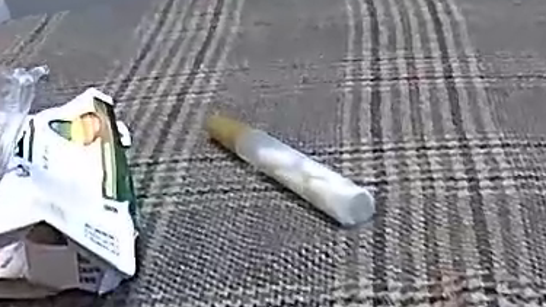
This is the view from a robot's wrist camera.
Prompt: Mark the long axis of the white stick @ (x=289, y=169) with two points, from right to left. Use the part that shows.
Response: (x=372, y=219) and (x=205, y=122)

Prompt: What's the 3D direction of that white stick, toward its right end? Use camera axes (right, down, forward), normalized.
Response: (0.51, 0.30, -0.80)

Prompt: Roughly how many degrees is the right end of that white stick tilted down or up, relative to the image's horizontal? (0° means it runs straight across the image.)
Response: 30 degrees down.

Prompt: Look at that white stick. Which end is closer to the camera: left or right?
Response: The right end.

